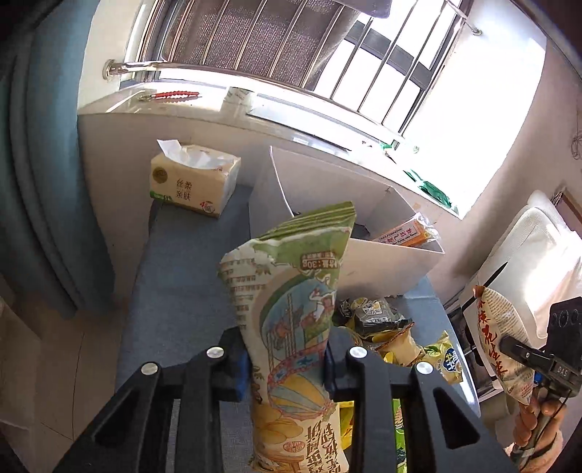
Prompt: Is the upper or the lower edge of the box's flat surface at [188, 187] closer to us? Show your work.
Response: Normal (right, down, forward): [-0.02, 0.62, -0.78]
Result: upper

